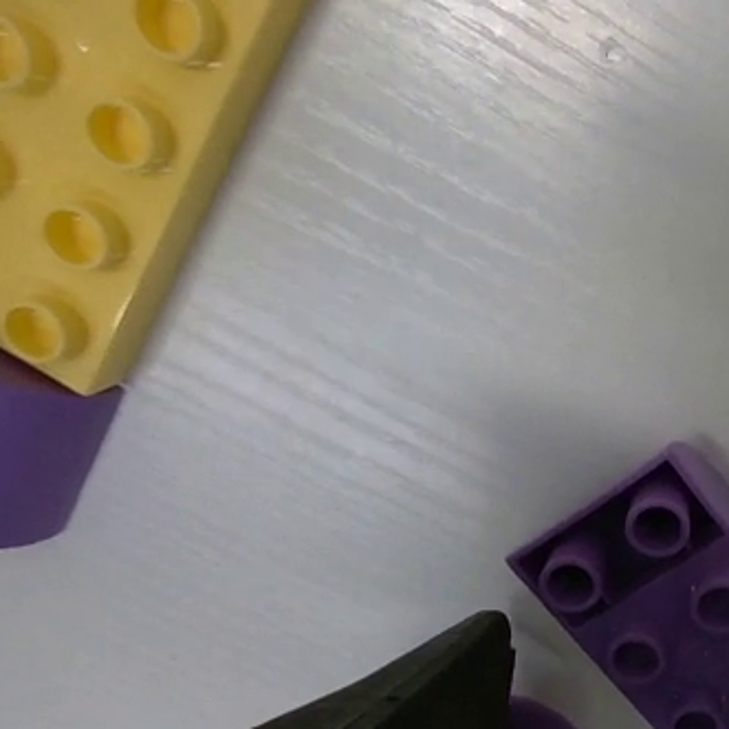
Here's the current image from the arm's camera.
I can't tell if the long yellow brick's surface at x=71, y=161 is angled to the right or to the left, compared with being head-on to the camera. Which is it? left
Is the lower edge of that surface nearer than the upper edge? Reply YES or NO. NO
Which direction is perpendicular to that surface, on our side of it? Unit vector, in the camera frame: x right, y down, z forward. [-0.30, 0.28, -0.91]
